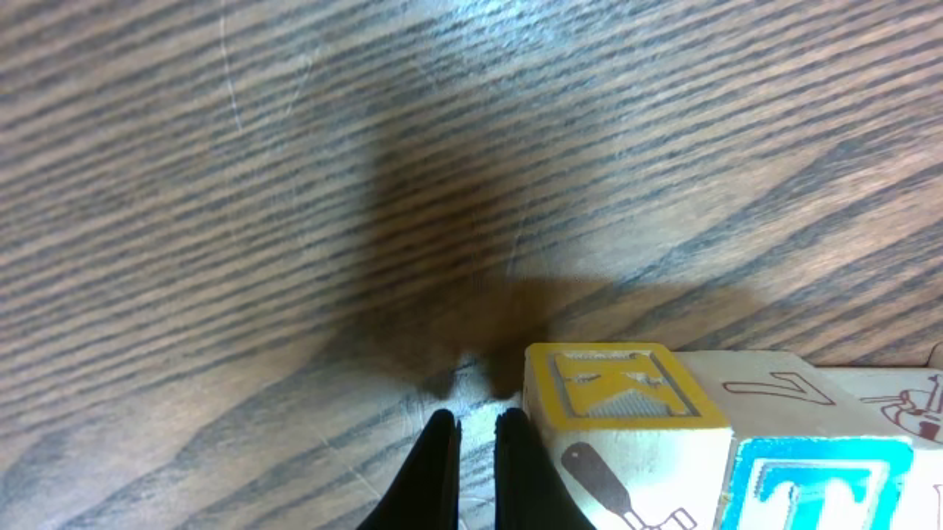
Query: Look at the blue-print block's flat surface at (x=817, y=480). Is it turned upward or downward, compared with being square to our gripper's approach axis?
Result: up
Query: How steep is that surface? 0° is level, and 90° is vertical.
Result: 2°
